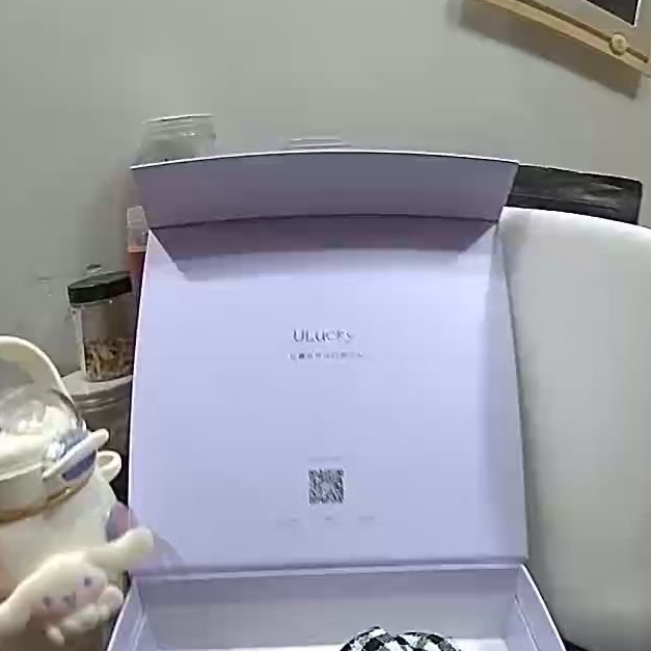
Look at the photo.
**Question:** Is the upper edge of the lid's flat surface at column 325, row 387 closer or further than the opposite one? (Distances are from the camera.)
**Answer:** Further

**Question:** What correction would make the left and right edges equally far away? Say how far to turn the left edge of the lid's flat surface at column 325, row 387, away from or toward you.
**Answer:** 0 deg

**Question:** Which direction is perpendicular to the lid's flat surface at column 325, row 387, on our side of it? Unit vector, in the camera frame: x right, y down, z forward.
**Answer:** x=0.01, y=-0.43, z=-0.90

